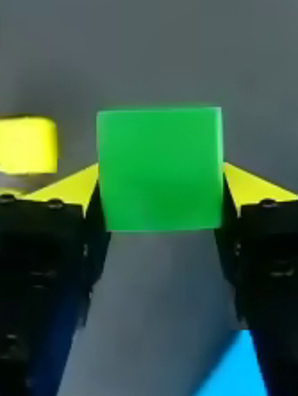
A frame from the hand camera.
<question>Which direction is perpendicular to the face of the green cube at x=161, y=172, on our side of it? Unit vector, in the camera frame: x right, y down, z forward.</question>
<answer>[-0.04, 0.24, -0.97]</answer>
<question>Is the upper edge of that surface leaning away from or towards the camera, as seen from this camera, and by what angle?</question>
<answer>10° towards</answer>
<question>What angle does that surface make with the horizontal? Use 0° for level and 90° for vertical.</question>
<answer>11°</answer>
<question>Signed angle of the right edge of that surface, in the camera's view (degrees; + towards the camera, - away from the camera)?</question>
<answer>1</answer>
